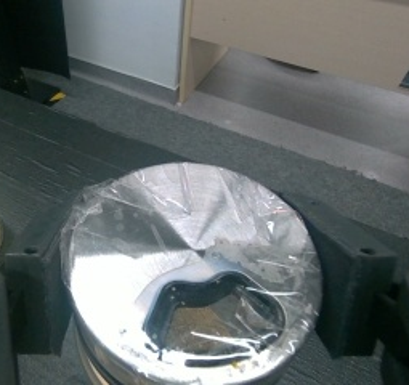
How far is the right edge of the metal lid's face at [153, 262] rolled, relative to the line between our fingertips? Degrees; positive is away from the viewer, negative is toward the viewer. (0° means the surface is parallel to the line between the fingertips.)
3
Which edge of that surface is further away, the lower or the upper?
upper
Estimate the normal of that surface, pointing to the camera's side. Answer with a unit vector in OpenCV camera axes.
[0.17, -0.60, -0.78]
